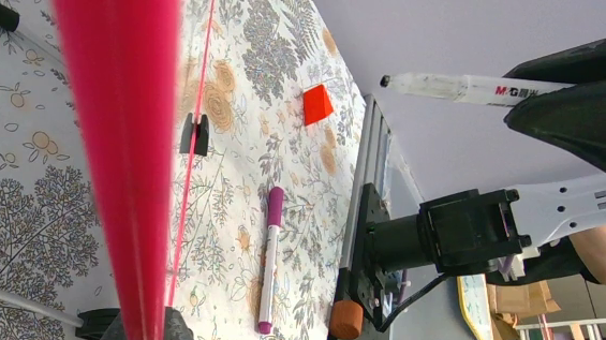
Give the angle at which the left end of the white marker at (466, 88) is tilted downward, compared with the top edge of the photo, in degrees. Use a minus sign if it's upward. -4
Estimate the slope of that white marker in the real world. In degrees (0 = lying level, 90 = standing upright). 47 deg
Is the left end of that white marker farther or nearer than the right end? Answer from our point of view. Nearer
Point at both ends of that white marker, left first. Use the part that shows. (380, 82) and (569, 95)
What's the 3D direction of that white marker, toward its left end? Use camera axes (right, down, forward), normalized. (-0.97, -0.12, -0.20)
